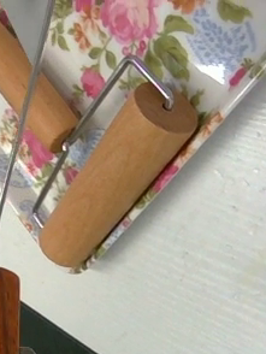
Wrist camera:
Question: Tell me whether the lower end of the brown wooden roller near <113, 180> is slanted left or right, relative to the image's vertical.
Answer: left

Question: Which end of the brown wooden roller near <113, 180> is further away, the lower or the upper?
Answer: lower

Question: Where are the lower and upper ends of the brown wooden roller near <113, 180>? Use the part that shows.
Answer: <54, 262> and <177, 90>

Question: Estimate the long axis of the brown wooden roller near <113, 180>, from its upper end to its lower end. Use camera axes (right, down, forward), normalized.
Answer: (-0.48, 0.64, 0.60)

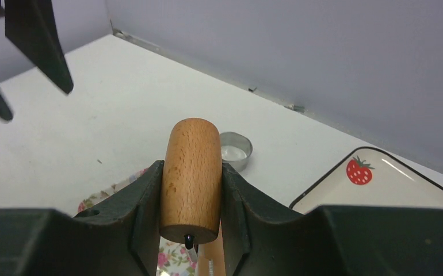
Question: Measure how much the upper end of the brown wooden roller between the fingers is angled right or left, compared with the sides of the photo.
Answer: 4 degrees right

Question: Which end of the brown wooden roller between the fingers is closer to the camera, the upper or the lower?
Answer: lower

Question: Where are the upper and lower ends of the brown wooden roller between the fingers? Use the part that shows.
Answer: <197, 118> and <188, 243>

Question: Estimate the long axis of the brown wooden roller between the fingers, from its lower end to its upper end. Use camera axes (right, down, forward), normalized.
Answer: (-0.01, -0.74, 0.67)

